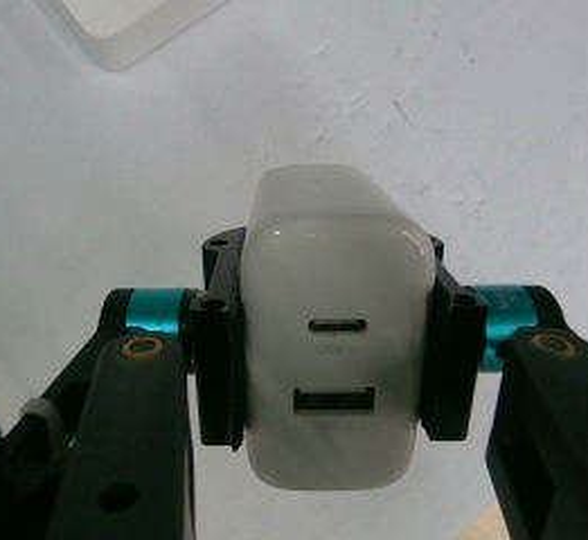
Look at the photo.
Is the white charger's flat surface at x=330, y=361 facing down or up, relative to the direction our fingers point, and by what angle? Up by 2°.
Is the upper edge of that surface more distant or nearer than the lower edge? Nearer.
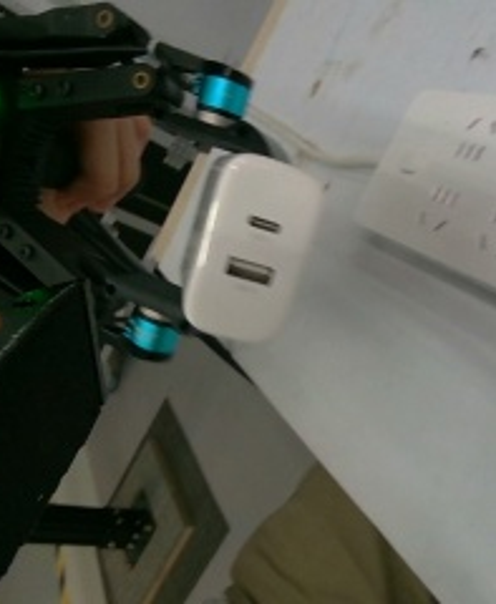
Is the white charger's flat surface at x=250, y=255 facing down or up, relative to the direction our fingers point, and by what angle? Up by 2°.
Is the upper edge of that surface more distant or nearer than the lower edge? Nearer.
